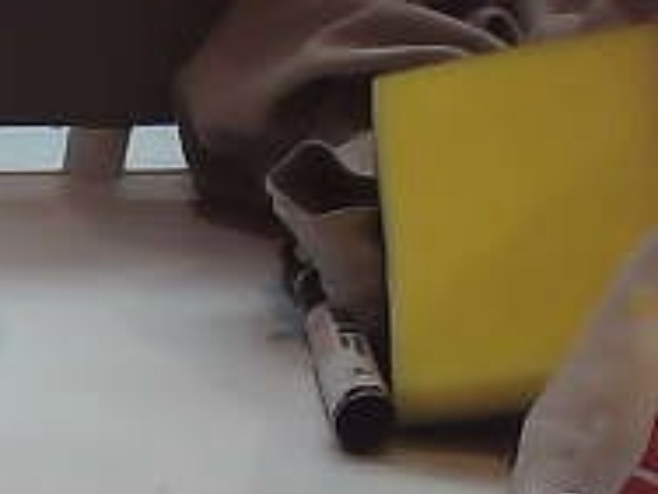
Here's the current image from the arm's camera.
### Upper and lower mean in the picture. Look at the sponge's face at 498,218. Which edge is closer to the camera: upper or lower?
the lower edge

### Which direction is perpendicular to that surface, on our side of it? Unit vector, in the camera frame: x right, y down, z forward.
[-0.07, -0.46, -0.89]

